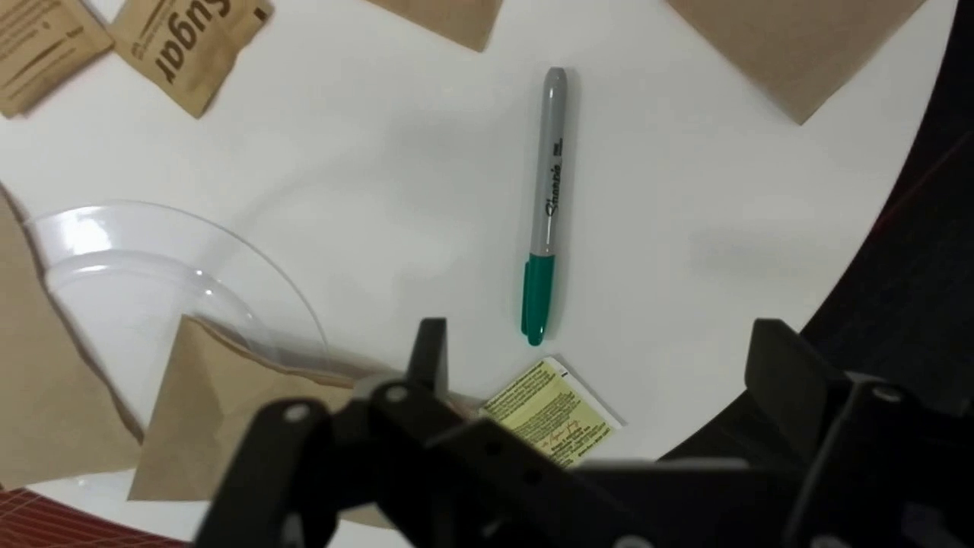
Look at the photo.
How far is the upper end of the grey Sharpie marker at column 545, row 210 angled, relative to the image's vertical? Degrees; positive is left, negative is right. -5
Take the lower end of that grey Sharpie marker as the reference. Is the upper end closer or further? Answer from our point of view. closer
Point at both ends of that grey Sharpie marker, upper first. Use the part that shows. column 557, row 67 and column 532, row 345
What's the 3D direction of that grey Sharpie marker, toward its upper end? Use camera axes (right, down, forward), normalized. x=0.06, y=-0.95, z=-0.30
